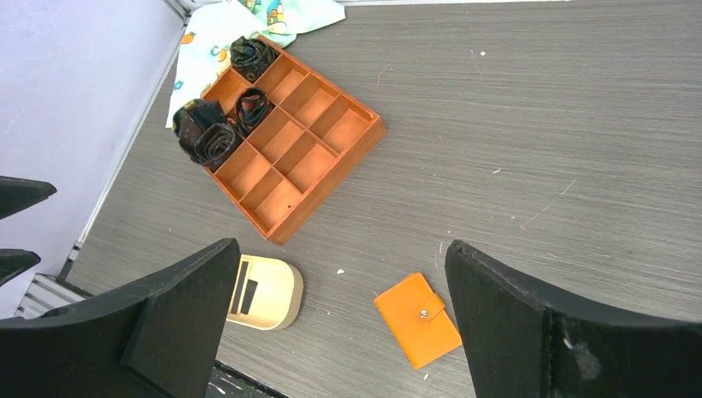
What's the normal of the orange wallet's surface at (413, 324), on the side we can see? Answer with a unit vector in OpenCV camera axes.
x=-0.36, y=-0.32, z=-0.88

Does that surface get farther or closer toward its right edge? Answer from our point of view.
closer

